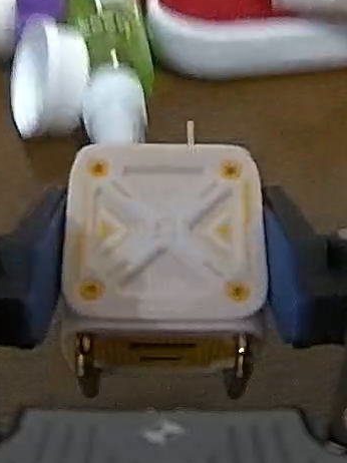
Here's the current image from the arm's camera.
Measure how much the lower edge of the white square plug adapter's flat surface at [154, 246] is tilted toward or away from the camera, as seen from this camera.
27 degrees toward the camera

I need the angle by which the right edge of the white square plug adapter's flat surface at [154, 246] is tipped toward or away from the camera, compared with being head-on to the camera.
2 degrees toward the camera

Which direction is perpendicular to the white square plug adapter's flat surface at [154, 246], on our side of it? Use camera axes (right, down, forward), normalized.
(-0.01, -0.47, -0.88)

